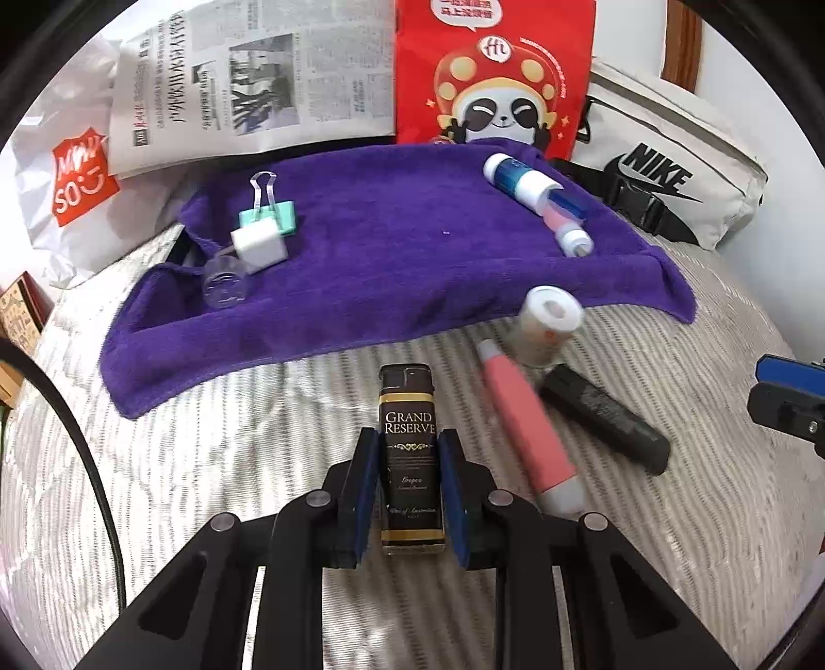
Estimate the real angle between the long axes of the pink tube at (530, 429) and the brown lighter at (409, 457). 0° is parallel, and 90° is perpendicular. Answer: 14 degrees
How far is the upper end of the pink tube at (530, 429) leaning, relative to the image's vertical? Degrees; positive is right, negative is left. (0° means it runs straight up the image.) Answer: -26
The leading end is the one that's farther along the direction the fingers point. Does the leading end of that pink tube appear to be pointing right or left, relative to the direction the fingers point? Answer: left
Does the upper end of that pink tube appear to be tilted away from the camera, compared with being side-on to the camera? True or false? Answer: true
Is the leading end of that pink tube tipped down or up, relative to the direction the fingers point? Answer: up
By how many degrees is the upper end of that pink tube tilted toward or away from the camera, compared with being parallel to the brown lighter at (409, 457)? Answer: toward by 4 degrees
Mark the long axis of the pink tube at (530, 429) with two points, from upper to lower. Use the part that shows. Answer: (483, 340) and (571, 520)
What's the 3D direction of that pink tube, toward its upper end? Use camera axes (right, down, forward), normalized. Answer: x=-0.30, y=-0.73, z=0.61
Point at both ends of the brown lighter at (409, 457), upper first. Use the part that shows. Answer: (404, 363) and (415, 551)
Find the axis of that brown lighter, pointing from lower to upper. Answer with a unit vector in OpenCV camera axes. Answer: x=-0.06, y=-0.79, z=0.61
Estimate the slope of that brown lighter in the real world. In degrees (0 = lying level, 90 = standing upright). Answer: 1 degree
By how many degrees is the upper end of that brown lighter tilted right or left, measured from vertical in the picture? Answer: left by 3 degrees
